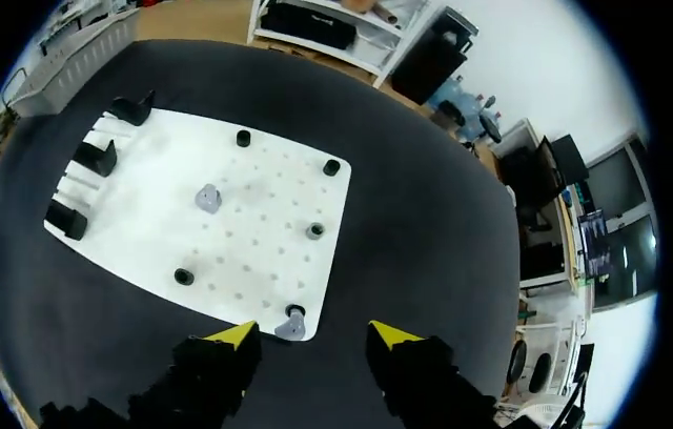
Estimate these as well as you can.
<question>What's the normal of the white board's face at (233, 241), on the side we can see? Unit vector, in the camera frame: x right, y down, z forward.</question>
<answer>[0.37, -0.35, -0.86]</answer>
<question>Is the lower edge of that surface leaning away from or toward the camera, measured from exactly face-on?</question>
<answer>toward the camera</answer>
